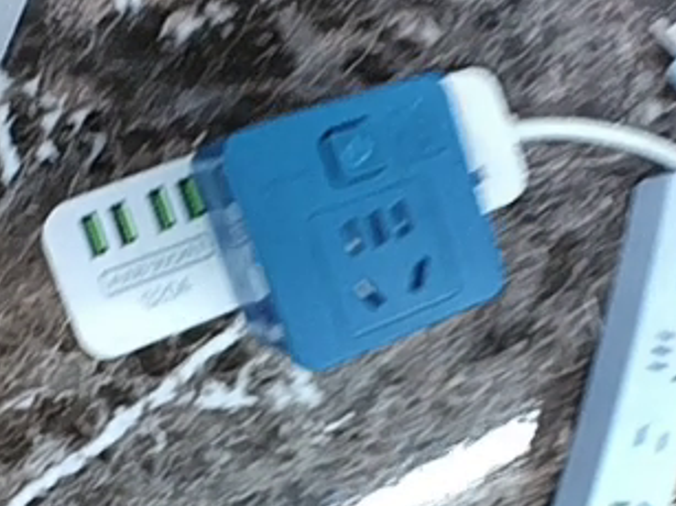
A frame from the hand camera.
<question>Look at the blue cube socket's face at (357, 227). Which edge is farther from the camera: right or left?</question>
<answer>the right edge</answer>
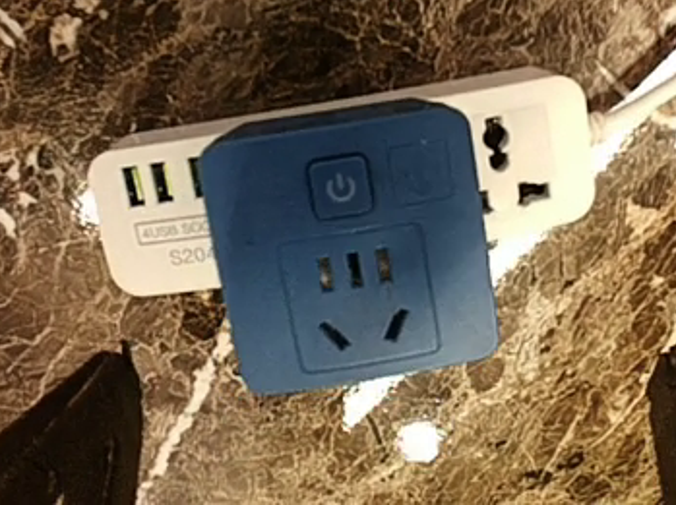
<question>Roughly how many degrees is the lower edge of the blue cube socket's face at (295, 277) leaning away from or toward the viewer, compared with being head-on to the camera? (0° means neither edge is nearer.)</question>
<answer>19° away from the viewer</answer>
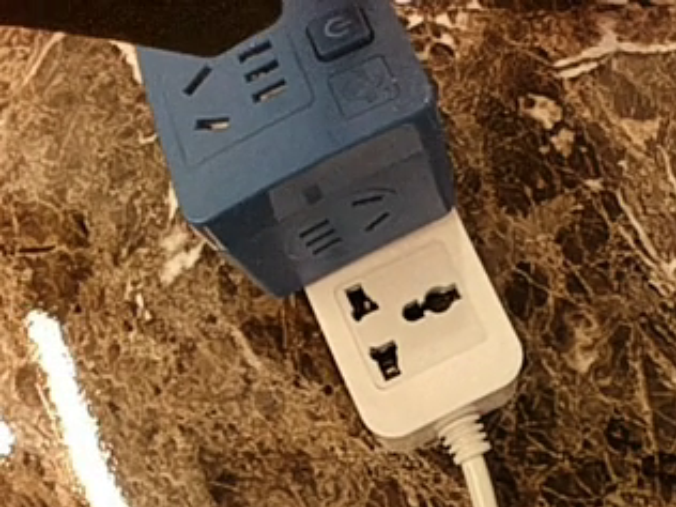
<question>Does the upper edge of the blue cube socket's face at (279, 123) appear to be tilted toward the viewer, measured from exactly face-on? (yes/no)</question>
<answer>no</answer>
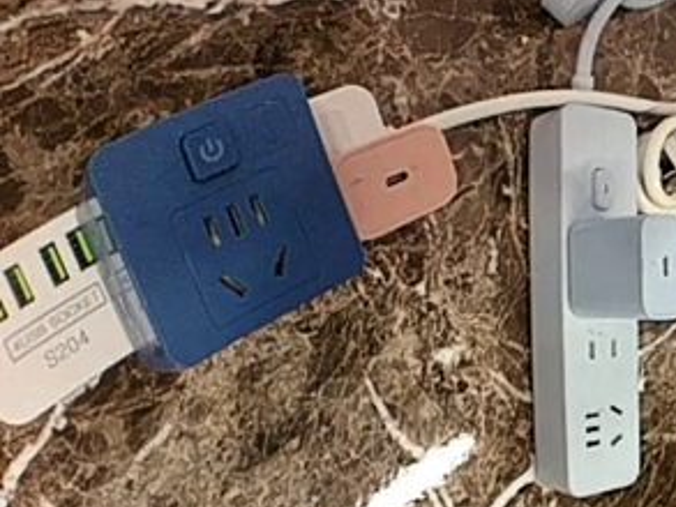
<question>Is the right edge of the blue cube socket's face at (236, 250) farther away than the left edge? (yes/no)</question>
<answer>yes</answer>
